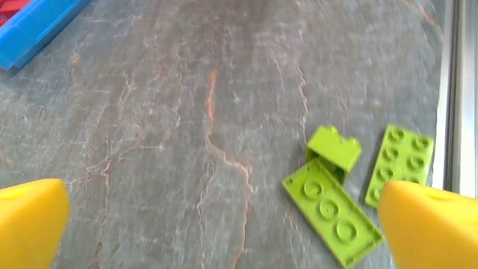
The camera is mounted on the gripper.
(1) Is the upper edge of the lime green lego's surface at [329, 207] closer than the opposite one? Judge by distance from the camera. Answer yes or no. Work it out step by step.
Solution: Normal (right, down, forward): [-0.15, -0.39, -0.91]
Result: no
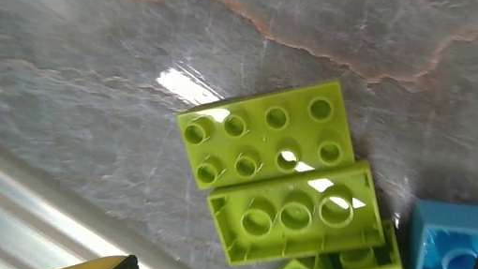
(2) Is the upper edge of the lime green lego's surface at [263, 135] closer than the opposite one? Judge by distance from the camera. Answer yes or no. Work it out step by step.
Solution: Normal (right, down, forward): [-0.27, 0.29, -0.92]
Result: yes
